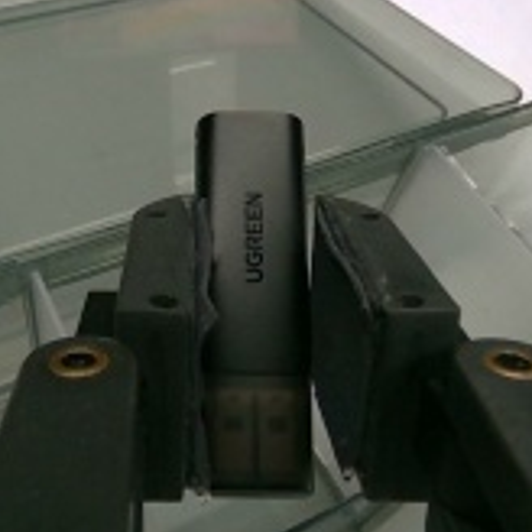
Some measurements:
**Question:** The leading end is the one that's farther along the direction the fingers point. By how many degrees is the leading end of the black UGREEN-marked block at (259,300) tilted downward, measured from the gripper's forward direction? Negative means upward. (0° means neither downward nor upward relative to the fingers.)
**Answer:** -48

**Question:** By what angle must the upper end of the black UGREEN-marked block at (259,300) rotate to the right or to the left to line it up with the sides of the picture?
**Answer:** 0 deg.

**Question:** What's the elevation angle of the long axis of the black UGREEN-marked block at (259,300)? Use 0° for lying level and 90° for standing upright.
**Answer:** 12 deg.

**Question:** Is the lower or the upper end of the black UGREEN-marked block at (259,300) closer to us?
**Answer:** Lower.

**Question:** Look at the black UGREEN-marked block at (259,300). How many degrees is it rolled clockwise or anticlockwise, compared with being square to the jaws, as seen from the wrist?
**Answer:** 2 deg clockwise.

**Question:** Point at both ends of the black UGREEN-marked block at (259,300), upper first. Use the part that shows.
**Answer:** (259,113) and (259,491)

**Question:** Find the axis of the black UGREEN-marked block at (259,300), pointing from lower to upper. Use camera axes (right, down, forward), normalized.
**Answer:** x=0.00, y=-0.92, z=0.40

